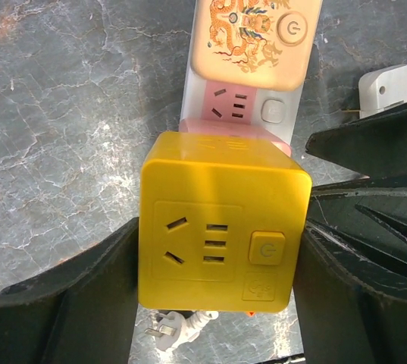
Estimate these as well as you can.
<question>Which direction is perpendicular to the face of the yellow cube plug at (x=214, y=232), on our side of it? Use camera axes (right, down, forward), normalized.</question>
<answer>(0.03, 0.29, -0.96)</answer>
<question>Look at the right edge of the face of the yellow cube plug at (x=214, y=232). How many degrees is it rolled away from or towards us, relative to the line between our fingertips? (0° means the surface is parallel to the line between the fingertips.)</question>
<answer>5° away from us</answer>
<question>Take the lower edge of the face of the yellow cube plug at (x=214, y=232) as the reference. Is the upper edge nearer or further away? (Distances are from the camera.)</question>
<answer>nearer</answer>
